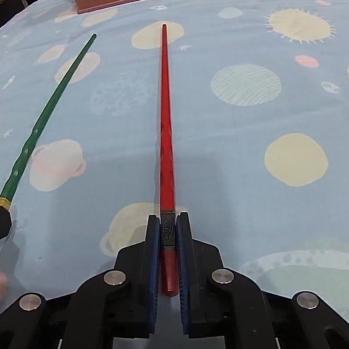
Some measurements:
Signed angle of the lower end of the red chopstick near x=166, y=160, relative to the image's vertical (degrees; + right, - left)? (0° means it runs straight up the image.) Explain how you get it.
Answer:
Ends: lower x=170, y=296; upper x=163, y=24
Result: 1
